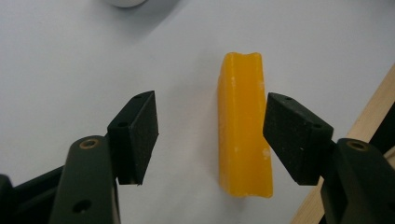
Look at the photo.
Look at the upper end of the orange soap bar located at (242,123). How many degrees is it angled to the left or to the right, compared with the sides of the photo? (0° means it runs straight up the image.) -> 3° to the left
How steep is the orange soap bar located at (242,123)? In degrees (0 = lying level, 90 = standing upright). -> 5°
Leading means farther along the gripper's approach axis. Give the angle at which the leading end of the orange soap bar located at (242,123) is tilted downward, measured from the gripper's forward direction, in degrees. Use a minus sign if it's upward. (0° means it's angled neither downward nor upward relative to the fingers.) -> -62
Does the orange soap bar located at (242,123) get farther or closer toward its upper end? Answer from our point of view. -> Farther
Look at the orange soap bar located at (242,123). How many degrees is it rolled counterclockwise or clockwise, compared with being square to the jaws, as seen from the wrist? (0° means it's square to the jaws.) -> 0°
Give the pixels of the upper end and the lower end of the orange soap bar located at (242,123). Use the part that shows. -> (239,52) and (245,196)
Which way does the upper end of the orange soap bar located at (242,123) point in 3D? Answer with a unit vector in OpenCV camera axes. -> (0.00, -0.98, 0.19)
